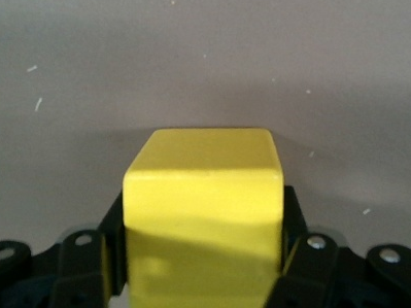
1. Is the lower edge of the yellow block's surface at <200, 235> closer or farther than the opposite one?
farther
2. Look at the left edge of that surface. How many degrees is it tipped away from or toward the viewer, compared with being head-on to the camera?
5° away
